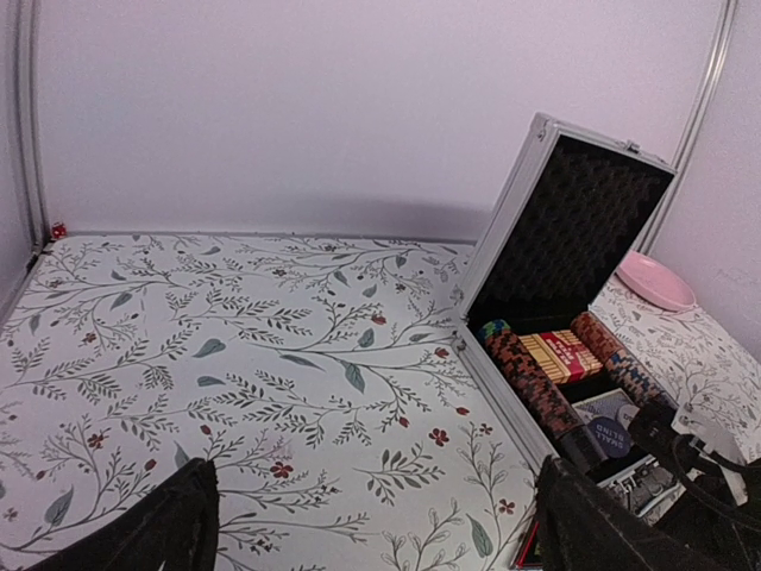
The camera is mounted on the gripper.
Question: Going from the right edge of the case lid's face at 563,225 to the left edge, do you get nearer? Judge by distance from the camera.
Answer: Yes.

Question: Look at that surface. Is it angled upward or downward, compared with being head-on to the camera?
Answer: Downward.

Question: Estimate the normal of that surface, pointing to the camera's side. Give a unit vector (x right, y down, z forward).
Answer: x=0.30, y=0.71, z=-0.63

